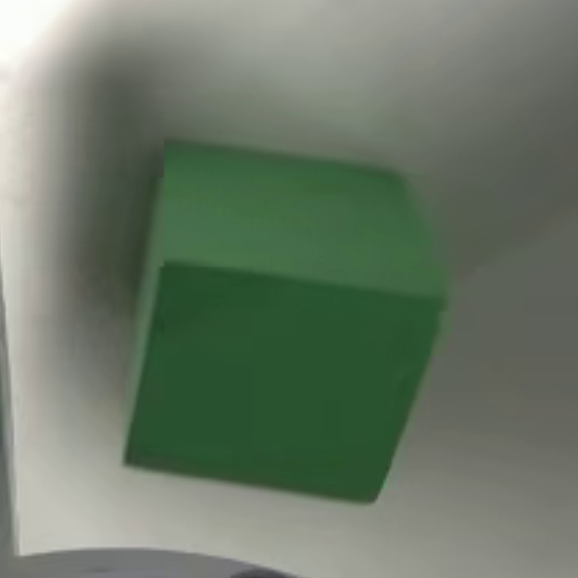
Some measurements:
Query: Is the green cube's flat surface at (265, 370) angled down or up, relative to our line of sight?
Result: down
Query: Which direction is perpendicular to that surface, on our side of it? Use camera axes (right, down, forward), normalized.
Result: (0.12, 0.49, -0.86)
